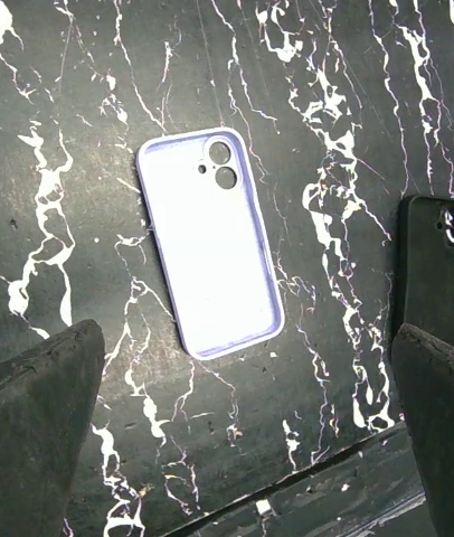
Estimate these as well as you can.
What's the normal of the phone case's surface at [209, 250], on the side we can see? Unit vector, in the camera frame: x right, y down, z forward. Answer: x=0.33, y=0.03, z=-0.94
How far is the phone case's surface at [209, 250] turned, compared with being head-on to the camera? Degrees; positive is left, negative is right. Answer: -17
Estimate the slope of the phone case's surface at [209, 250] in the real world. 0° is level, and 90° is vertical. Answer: 3 degrees
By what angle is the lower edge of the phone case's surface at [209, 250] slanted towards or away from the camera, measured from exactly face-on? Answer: 0 degrees
